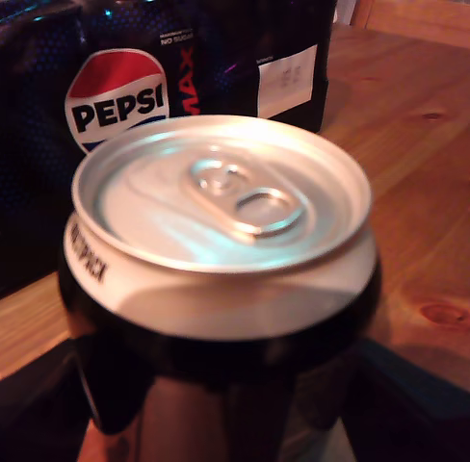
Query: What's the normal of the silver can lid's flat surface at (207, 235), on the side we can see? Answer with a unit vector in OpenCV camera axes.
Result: (0.10, -0.77, -0.63)
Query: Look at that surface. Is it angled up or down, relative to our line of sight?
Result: Up.
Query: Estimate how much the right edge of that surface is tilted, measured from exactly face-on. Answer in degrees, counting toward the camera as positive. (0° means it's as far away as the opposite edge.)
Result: -5
